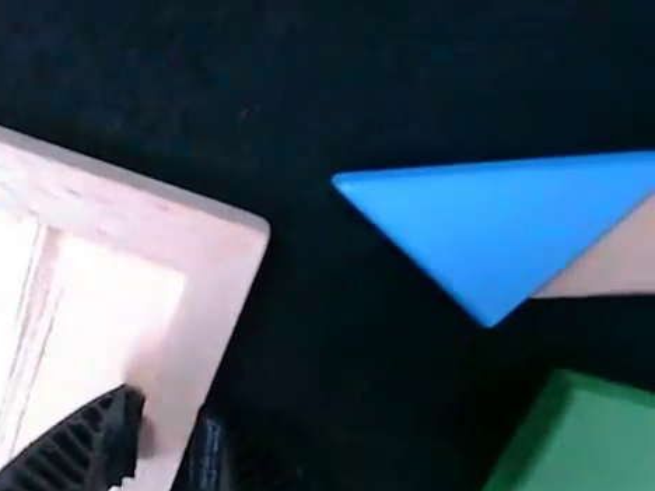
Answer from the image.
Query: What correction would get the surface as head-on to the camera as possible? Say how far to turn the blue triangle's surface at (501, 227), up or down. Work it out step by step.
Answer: Normal (right, down, forward): (0.09, 0.29, -0.95)
Result: Turn it up by 16 degrees.
